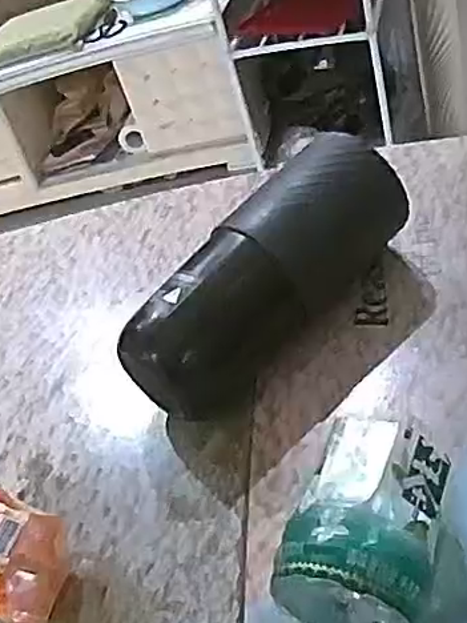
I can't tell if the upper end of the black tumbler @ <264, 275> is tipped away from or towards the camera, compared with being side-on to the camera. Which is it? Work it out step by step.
Ends: upper <381, 156>; lower <153, 400>
Axis, lower to upper (right, down, forward): x=0.64, y=-0.70, z=0.31
Result: Away from the camera

